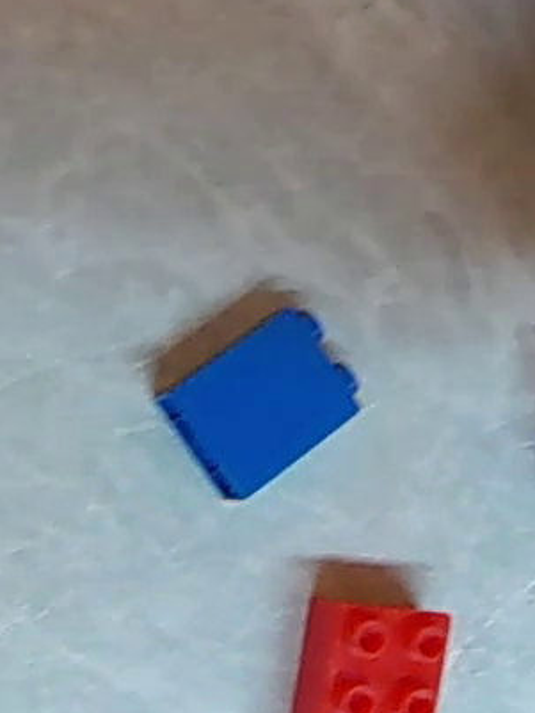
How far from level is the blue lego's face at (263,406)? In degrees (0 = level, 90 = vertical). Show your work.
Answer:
Normal (right, down, forward): x=0.30, y=-0.09, z=-0.95
Up: x=0.32, y=-0.10, z=-0.94
Result: 2°
